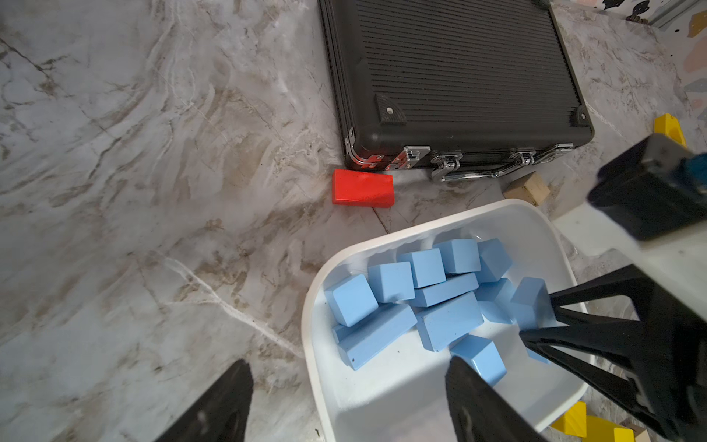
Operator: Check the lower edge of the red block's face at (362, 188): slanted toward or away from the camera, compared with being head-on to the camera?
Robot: toward
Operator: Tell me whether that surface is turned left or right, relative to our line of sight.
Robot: right
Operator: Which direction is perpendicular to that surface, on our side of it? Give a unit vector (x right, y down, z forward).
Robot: [0.29, -0.17, -0.94]
